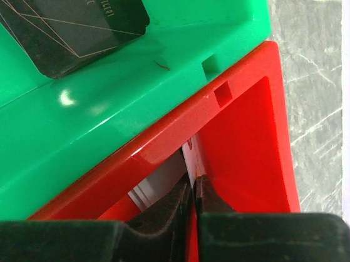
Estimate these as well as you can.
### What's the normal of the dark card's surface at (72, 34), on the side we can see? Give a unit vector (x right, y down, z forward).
(0.53, 0.23, -0.82)

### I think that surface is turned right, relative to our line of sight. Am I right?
Yes

